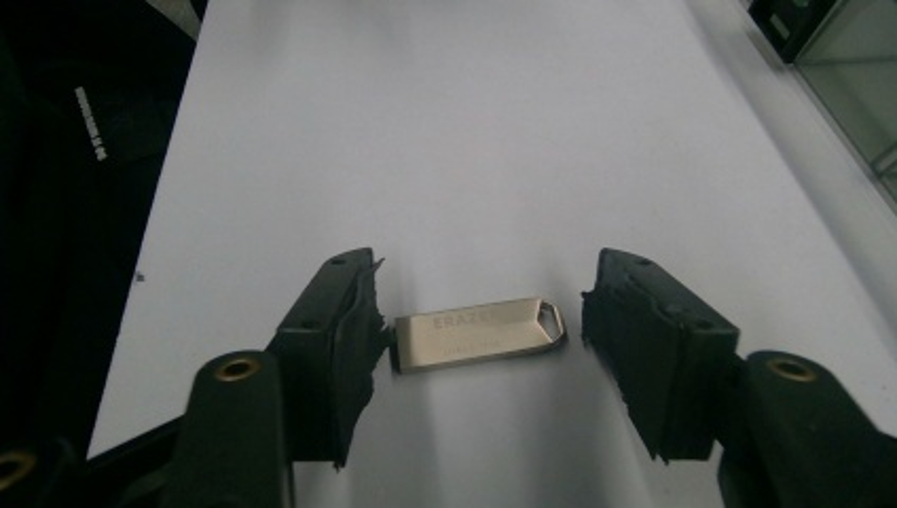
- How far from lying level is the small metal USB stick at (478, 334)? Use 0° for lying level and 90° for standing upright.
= 0°
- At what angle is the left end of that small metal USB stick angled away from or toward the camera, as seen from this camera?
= 7° toward
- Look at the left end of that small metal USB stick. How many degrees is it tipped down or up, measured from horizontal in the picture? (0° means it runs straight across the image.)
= 8° down
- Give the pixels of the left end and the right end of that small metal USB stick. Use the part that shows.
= (395, 345) and (562, 322)
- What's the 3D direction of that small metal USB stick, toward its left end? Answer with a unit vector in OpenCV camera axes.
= (-0.99, 0.12, -0.08)
